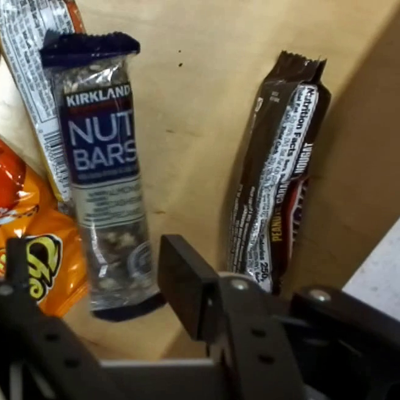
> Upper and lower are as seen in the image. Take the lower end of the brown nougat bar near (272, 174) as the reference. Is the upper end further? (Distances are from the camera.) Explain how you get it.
Ends: upper (293, 51); lower (253, 288)
Axis, lower to upper (right, down, forward): x=0.10, y=-0.96, z=-0.25
Result: No.
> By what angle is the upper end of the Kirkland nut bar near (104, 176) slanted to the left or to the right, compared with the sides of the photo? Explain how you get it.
Ends: upper (82, 26); lower (126, 320)
Result: 9 degrees to the left.
